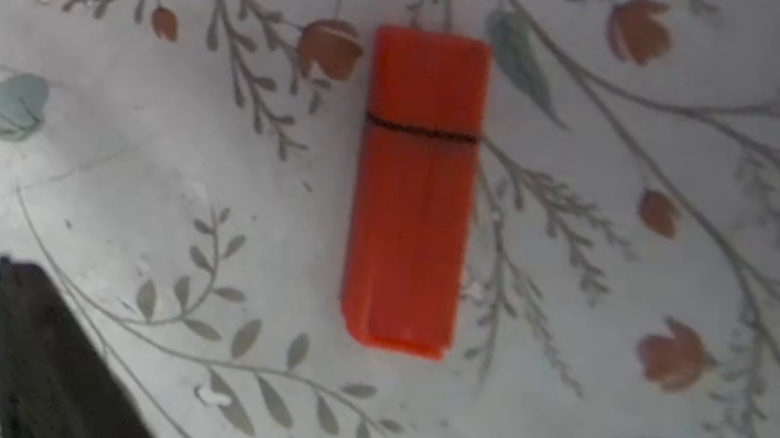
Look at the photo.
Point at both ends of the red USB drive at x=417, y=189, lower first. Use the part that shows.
x=394, y=356 and x=438, y=32
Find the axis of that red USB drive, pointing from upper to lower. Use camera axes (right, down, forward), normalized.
[-0.22, 0.94, 0.26]
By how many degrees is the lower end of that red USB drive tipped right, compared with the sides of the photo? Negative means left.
-8
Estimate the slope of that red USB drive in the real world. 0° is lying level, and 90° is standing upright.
0°.
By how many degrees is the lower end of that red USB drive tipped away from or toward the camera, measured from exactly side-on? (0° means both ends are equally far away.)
Away by 13°.
